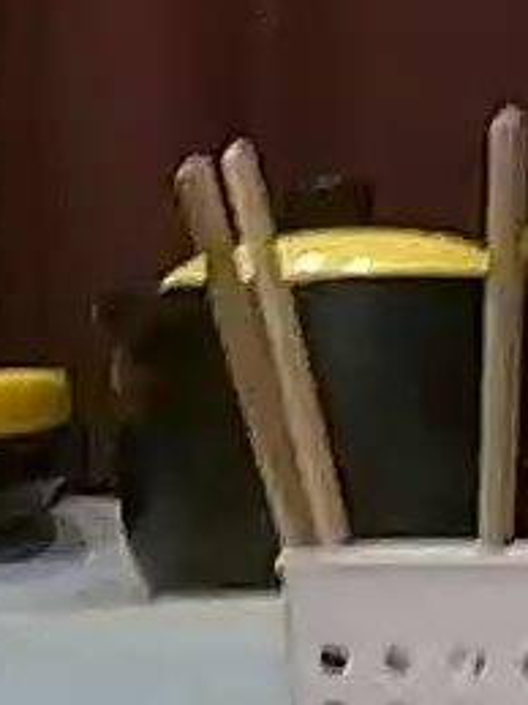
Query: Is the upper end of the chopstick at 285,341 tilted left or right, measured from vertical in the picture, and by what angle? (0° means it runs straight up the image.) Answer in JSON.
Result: {"direction": "left", "degrees": 14}
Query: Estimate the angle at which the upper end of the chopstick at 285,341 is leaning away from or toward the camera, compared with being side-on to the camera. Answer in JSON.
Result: {"direction": "toward", "degrees": 1}
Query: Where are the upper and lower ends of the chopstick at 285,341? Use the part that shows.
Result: 236,140 and 336,544
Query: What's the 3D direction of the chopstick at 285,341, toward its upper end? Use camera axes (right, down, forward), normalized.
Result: x=-0.25, y=-0.97, z=-0.02
